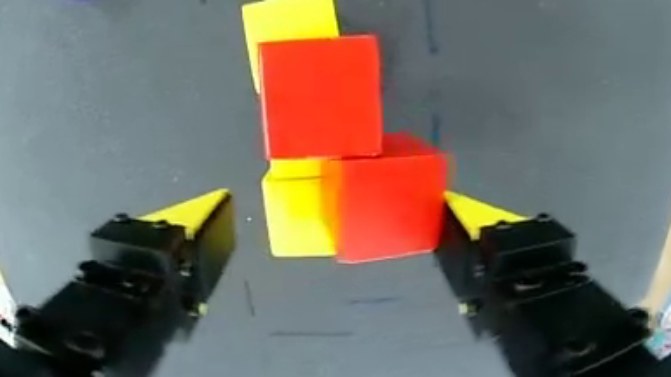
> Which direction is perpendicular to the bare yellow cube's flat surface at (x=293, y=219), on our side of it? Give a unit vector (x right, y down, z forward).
(-0.05, 0.35, -0.93)
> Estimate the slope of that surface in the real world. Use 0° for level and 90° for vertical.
1°
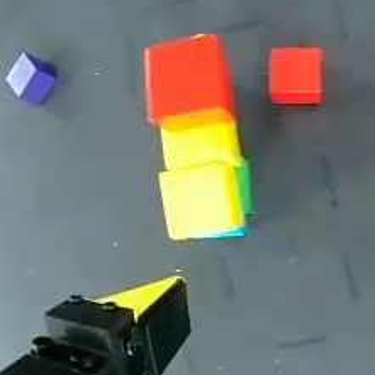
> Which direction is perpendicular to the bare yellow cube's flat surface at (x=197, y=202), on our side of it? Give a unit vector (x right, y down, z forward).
(-0.34, -0.01, -0.94)
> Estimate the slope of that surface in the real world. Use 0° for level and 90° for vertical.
1°
